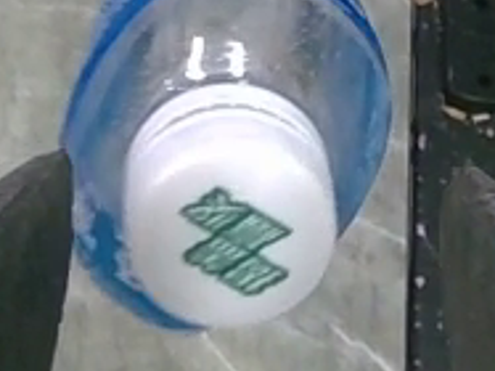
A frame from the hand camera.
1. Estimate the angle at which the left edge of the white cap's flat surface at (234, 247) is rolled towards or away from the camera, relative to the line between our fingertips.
4 degrees towards the camera
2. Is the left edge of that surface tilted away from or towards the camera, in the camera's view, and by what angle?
0 degrees
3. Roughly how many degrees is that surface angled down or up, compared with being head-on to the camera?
37 degrees down
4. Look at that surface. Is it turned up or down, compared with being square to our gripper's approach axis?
Up
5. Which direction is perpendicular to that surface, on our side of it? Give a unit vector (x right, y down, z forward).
[0.01, 0.56, -0.83]
